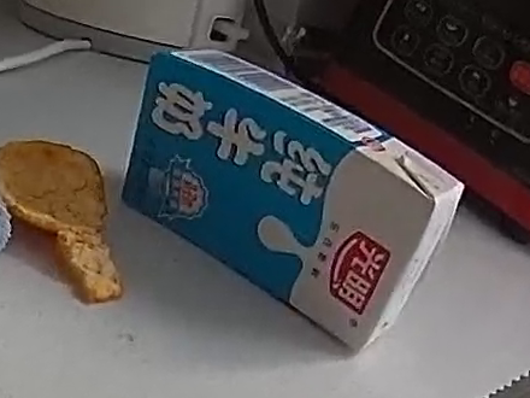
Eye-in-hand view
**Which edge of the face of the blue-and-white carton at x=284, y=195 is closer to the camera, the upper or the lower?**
upper

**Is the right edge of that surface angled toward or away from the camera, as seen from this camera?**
toward

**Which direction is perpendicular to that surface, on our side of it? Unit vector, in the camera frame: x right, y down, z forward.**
x=-0.45, y=0.18, z=-0.87

